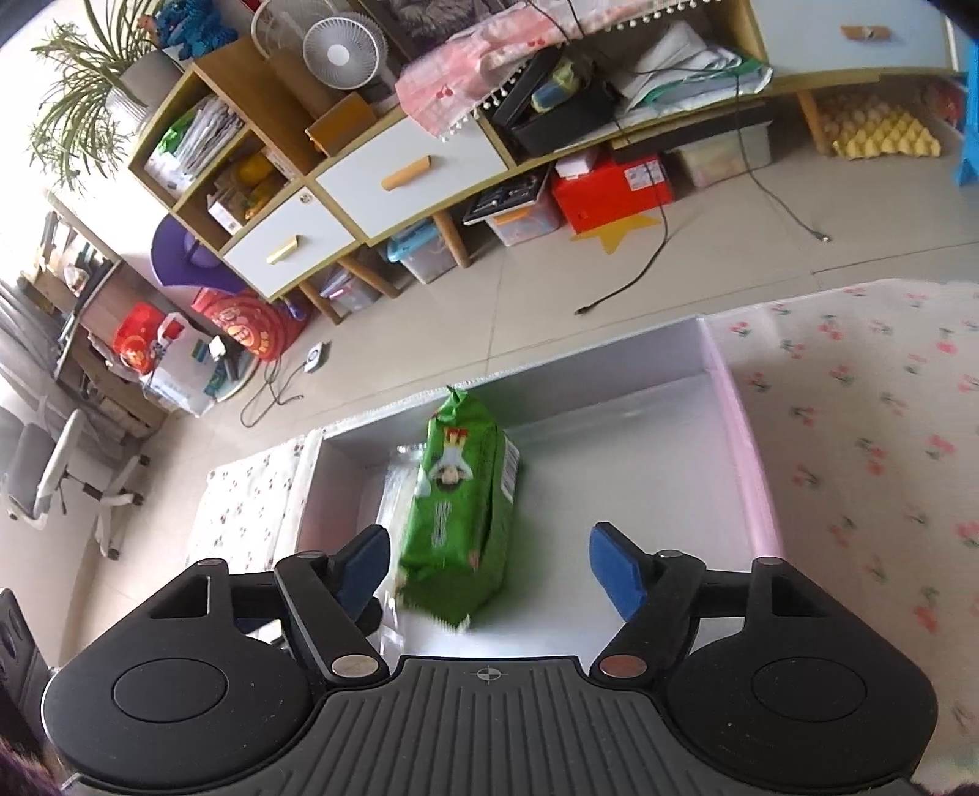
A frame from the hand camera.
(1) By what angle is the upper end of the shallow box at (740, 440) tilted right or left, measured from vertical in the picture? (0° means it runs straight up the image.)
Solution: 16° left.
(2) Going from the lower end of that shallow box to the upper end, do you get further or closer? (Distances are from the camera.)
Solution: Further.
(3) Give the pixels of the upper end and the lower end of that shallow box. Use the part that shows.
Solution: (700, 322) and (769, 561)
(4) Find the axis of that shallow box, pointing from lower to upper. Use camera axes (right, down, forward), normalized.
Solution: x=-0.02, y=-0.83, z=0.55
